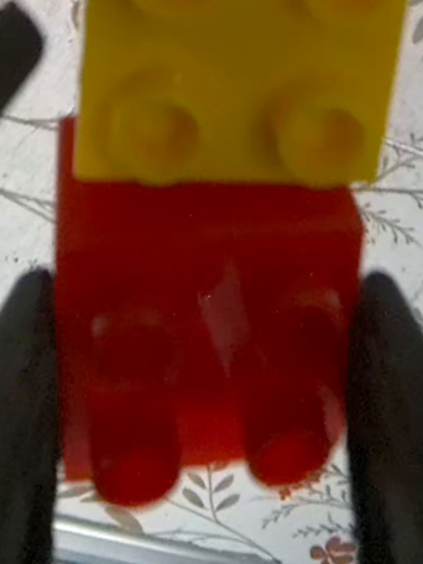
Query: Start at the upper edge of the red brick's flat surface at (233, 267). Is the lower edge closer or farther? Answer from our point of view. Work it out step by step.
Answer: Normal (right, down, forward): (0.21, 0.54, -0.82)
Result: Farther.
